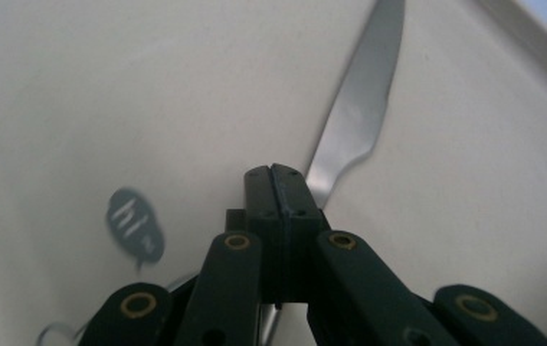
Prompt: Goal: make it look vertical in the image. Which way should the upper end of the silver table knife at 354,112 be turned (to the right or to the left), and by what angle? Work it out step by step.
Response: Ends: upper 401,0; lower 315,205
Result: turn it to the left by 23°

